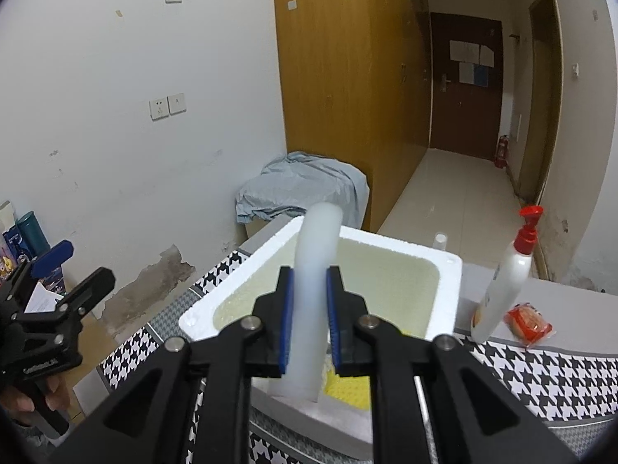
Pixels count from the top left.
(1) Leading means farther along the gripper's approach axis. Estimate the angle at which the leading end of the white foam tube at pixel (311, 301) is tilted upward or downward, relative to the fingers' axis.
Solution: Upward by 40 deg.
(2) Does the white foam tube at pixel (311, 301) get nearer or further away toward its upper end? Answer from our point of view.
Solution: Further away.
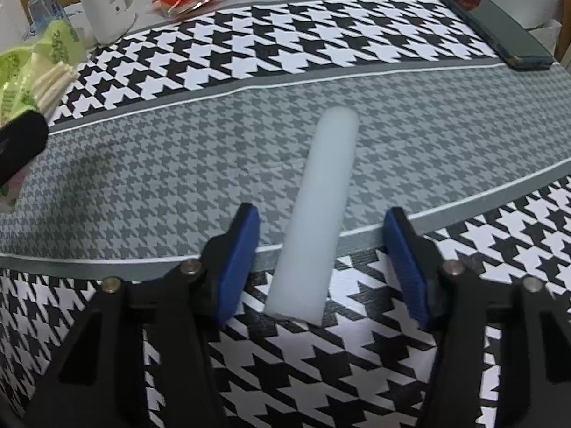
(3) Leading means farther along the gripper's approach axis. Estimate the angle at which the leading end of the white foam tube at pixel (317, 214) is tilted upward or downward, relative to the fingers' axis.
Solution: Upward by 38 deg.
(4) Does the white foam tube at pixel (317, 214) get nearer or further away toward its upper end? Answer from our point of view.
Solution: Further away.
